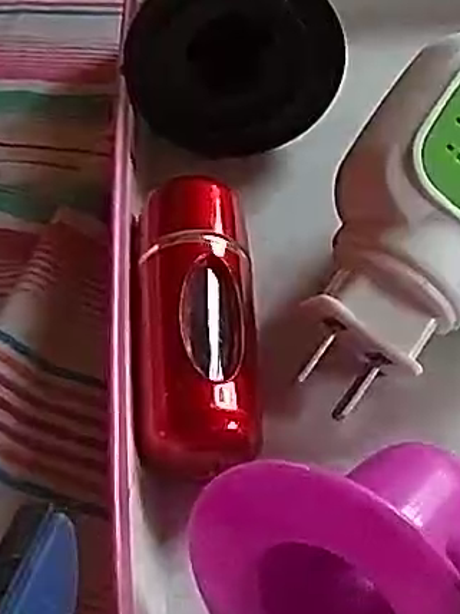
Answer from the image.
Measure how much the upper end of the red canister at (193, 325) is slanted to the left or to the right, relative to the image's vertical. 2° left
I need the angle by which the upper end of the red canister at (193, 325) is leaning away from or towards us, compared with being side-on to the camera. 33° away
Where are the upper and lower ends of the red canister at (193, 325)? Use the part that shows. (188, 175) and (200, 475)
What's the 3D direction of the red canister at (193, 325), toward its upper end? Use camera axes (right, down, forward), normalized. [-0.05, -0.83, 0.55]
